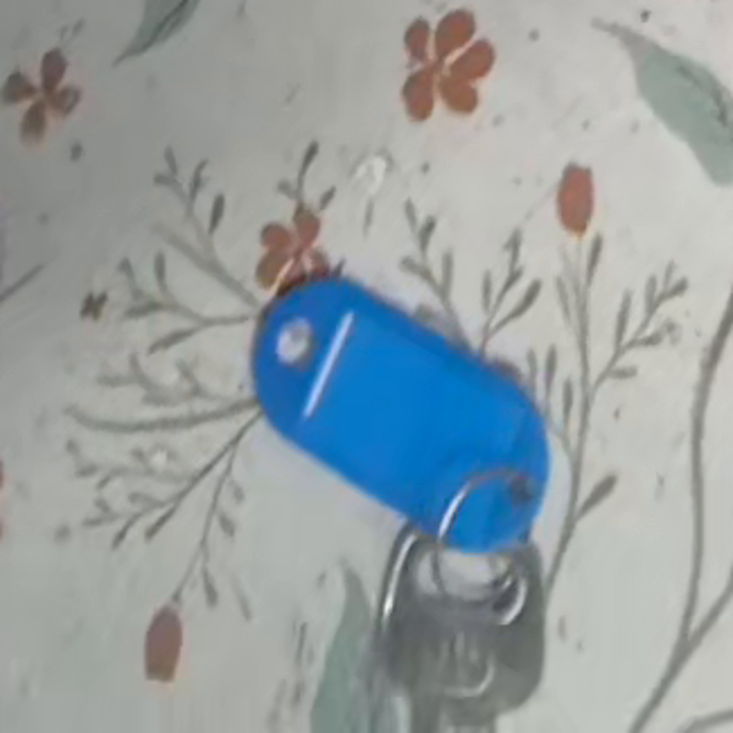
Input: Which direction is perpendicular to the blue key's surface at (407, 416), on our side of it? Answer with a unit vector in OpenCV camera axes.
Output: (-0.10, 0.02, -0.99)
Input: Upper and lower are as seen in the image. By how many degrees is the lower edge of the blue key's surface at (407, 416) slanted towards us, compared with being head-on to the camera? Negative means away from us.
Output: -3
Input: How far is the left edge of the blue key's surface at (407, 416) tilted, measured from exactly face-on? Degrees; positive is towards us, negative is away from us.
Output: -4
